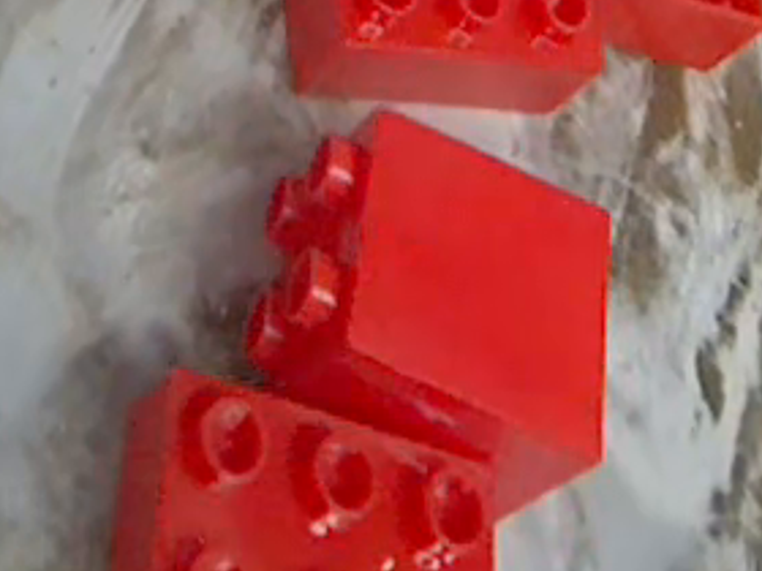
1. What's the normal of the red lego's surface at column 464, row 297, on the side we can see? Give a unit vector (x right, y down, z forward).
x=0.44, y=-0.28, z=-0.85
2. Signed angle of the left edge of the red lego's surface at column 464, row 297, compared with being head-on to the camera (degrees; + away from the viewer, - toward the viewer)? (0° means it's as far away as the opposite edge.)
-29
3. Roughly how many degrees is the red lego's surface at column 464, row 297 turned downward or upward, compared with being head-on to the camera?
19 degrees upward.
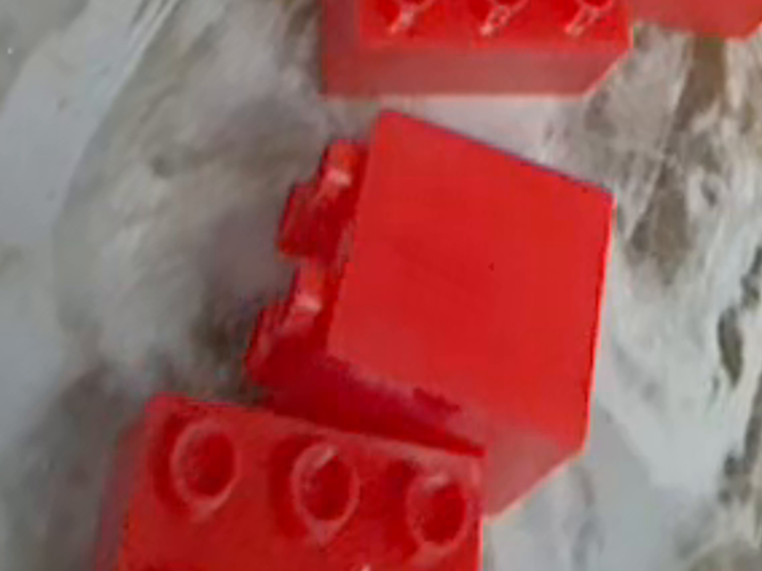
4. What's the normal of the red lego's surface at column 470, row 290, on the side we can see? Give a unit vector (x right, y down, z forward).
x=0.33, y=-0.30, z=-0.89
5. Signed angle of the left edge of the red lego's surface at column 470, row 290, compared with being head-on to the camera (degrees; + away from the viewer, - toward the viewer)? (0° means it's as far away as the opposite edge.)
-23
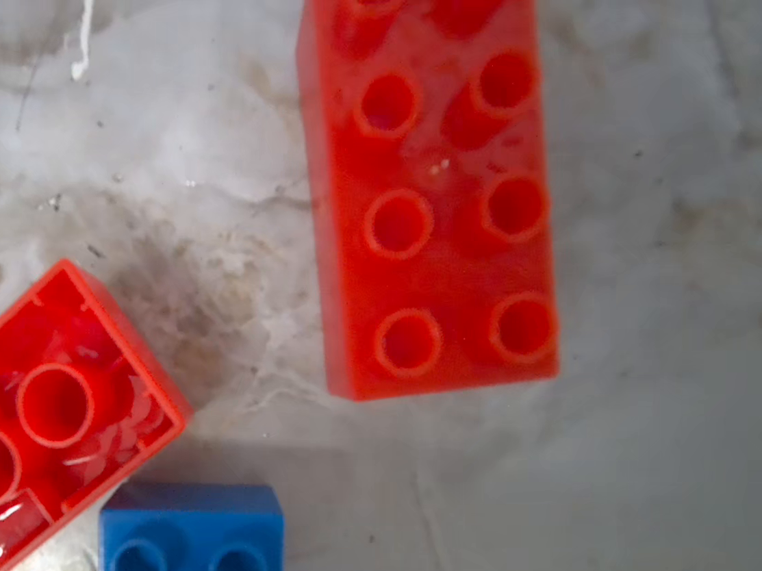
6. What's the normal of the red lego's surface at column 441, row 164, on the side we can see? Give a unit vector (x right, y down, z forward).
x=0.25, y=-0.18, z=-0.95
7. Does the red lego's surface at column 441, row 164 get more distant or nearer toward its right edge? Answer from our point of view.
More distant.
